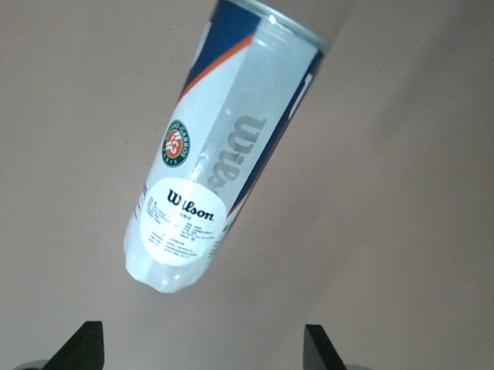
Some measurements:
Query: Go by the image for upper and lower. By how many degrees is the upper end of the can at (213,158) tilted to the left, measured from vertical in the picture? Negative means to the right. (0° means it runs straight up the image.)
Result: -26
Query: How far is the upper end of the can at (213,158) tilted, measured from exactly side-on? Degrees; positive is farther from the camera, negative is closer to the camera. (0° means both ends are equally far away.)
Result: -21
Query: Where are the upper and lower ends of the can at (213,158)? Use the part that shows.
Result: (284,15) and (150,286)
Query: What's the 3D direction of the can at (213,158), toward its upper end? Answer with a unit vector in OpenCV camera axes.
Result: (0.46, -0.82, -0.33)
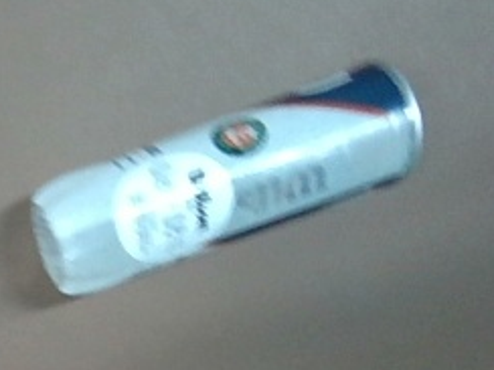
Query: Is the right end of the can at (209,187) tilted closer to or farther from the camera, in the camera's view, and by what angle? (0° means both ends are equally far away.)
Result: Farther by 23 degrees.
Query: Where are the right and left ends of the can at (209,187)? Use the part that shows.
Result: (419,108) and (40,250)
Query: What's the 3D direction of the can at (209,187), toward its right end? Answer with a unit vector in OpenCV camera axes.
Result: (0.87, -0.28, 0.40)
